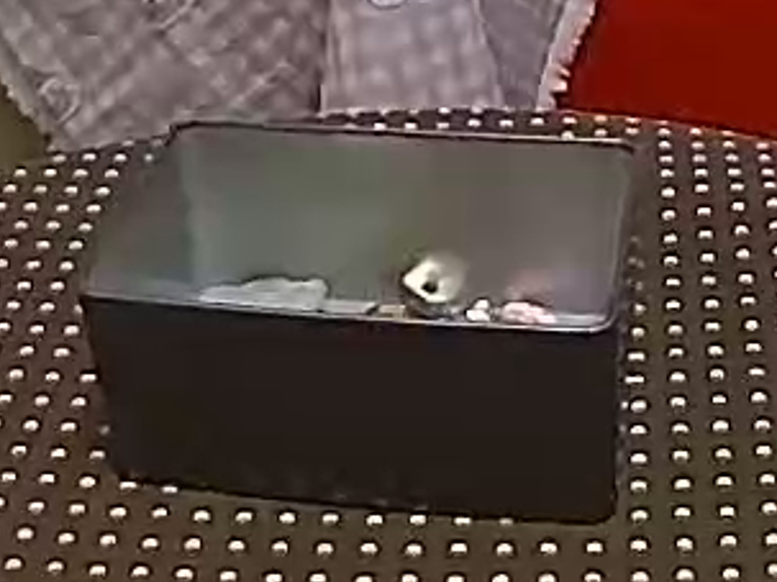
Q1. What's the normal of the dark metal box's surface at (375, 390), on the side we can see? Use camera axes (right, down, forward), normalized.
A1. [-0.19, 0.59, -0.79]

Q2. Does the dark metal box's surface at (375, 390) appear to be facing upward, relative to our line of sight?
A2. no

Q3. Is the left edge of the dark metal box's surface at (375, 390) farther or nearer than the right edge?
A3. farther

